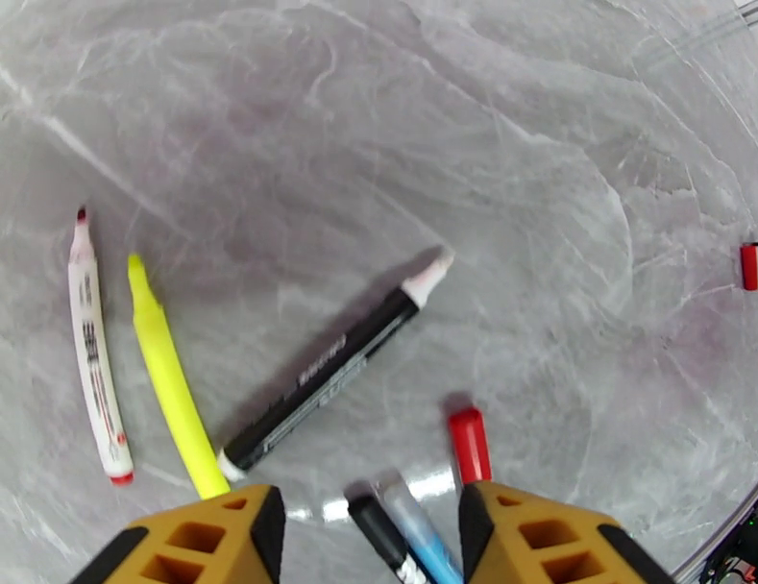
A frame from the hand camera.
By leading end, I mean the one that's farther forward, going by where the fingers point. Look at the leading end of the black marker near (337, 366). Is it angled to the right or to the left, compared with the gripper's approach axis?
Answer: Right.
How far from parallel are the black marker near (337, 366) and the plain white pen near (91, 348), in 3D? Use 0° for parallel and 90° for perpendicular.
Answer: 53°.
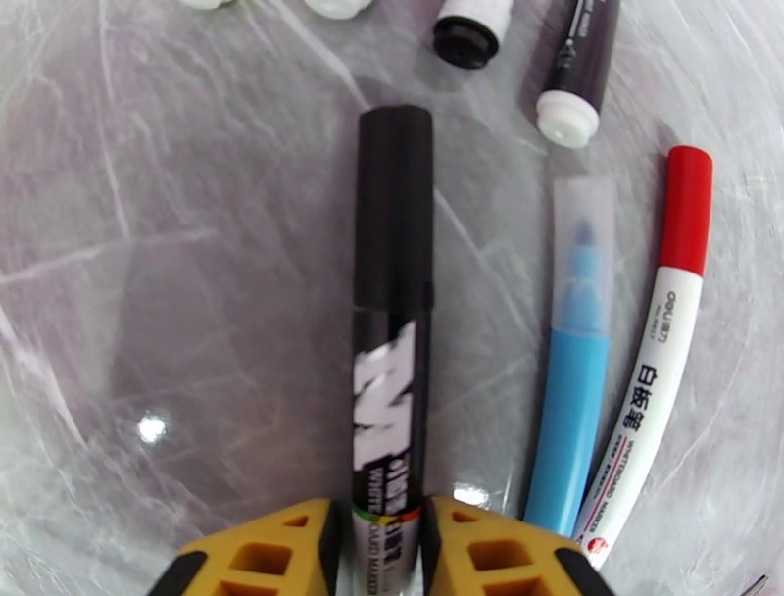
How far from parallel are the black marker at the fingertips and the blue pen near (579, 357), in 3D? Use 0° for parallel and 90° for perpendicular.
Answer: 0°.
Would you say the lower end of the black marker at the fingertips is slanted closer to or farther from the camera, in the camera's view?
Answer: Farther.
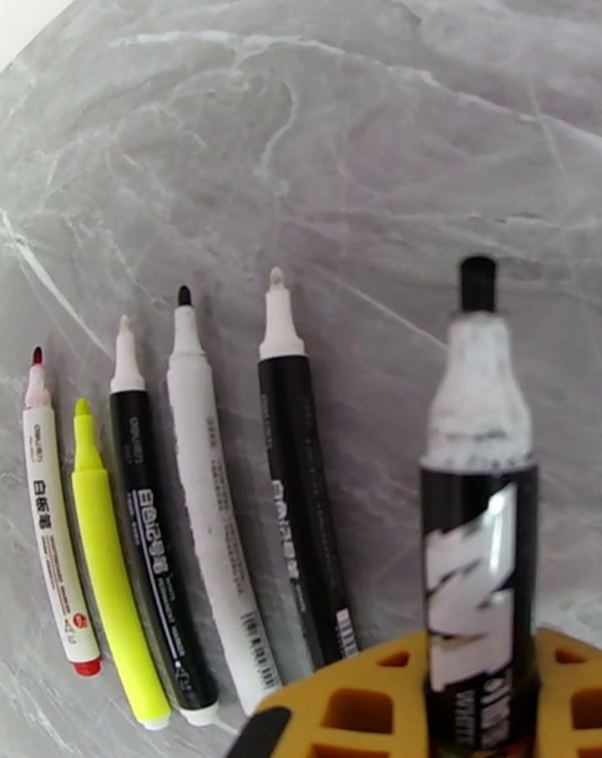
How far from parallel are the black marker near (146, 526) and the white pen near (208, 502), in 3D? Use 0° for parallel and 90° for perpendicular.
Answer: 1°.
